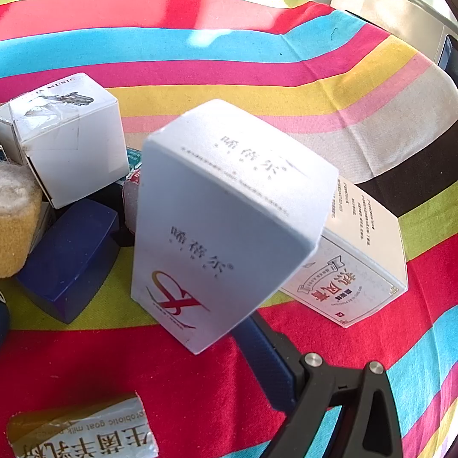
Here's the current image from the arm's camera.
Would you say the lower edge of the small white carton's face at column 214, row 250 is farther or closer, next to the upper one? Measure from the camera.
farther
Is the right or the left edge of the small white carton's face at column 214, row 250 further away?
the left edge
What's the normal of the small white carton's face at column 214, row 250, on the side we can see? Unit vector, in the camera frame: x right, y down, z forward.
[-0.46, 0.56, -0.69]
